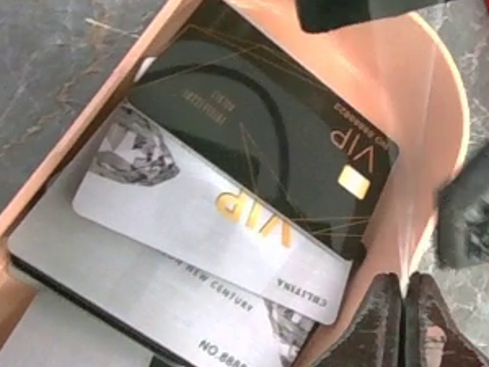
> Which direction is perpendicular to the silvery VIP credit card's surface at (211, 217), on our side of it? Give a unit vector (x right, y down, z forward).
(0.39, -0.24, -0.89)
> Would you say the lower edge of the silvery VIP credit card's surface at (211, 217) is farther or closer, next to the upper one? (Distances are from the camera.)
closer
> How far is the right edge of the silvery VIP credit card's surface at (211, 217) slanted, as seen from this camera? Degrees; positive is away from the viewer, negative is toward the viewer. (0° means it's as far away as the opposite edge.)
21
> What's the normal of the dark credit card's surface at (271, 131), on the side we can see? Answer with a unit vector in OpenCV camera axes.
(0.42, -0.30, -0.86)
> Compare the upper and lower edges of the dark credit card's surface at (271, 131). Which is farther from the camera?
upper
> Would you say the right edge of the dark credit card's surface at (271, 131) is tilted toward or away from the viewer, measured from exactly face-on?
away
